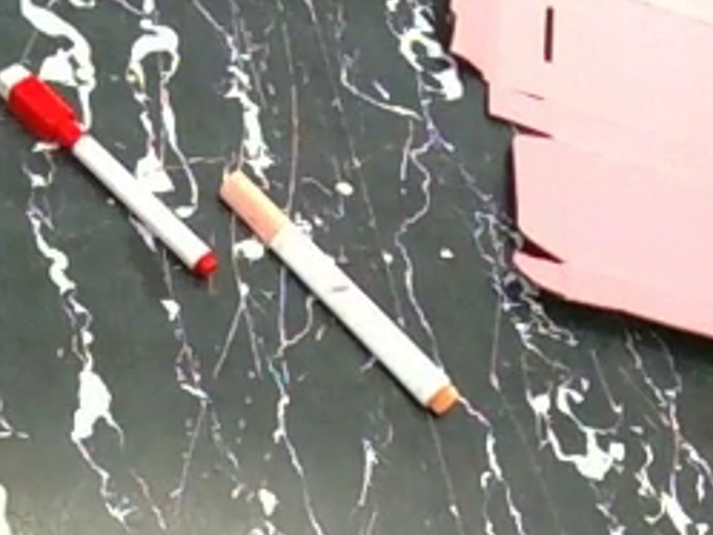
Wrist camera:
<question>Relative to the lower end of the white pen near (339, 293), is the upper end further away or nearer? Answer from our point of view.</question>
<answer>further away</answer>
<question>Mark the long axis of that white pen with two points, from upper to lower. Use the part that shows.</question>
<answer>(225, 178) and (451, 407)</answer>
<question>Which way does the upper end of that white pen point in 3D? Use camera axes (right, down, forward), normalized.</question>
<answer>x=-0.68, y=-0.68, z=0.26</answer>
